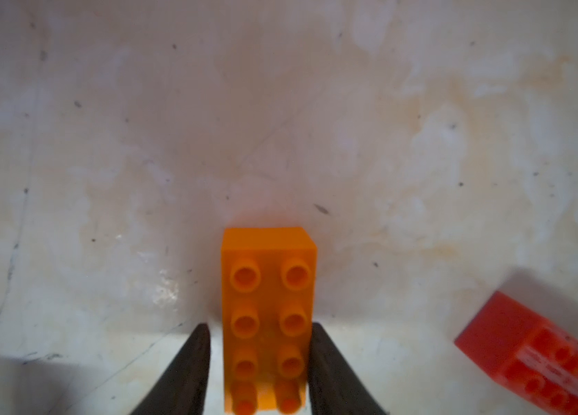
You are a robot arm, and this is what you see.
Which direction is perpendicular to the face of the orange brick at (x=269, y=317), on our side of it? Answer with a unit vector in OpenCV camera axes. [0.20, 0.17, -0.97]
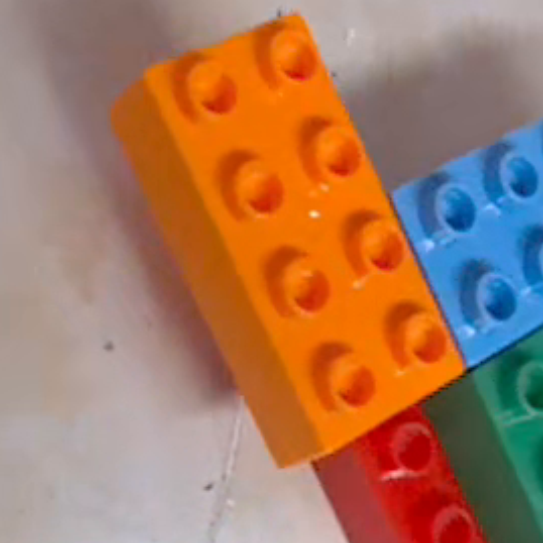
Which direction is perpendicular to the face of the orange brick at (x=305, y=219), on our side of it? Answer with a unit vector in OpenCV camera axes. [0.38, -0.25, -0.89]
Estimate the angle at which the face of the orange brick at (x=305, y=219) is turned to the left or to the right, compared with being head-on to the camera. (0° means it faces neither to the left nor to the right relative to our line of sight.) Right by 25 deg
